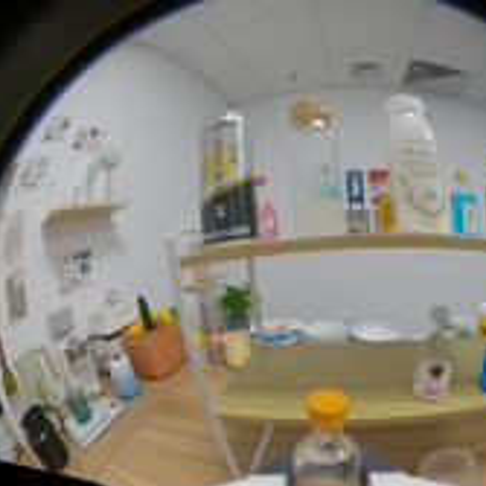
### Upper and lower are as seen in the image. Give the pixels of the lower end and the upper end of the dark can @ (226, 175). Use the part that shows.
(230, 240) and (227, 113)

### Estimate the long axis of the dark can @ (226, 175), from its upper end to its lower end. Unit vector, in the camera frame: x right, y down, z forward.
[0.12, 0.99, -0.02]

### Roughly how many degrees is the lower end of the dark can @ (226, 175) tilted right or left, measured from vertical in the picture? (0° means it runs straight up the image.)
1 degree right

